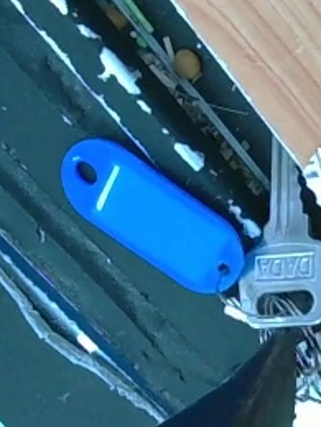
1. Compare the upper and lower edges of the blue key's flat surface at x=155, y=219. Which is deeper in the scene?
lower
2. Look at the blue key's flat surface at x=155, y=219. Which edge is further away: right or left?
left
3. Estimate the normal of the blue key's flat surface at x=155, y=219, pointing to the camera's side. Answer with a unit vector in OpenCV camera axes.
(-0.44, 0.31, -0.84)
